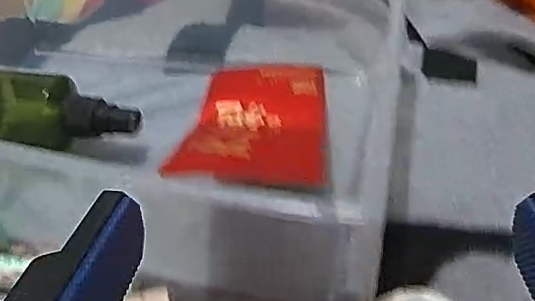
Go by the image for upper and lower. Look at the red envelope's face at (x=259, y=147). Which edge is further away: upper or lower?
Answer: upper
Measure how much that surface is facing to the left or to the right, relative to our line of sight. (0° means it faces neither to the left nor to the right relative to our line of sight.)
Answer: 3 degrees left
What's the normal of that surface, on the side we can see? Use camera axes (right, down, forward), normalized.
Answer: [-0.02, -0.93, -0.36]
